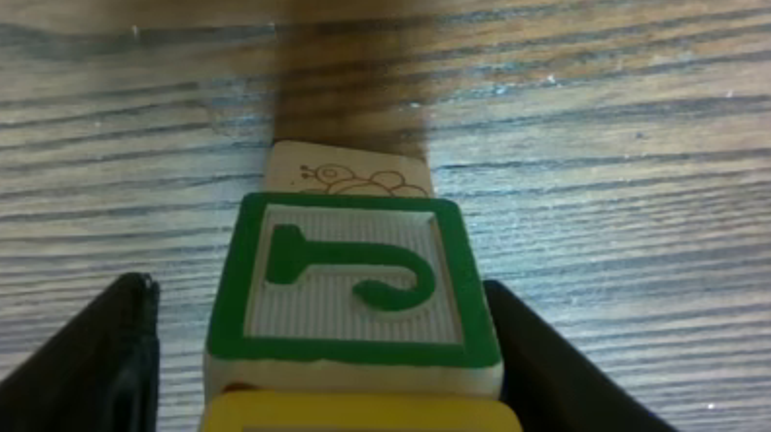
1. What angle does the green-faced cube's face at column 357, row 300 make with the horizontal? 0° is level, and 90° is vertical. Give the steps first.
Normal (right, down, forward): x=0.07, y=-0.80, z=-0.60
Up: x=0.05, y=0.56, z=-0.82
Result: 87°
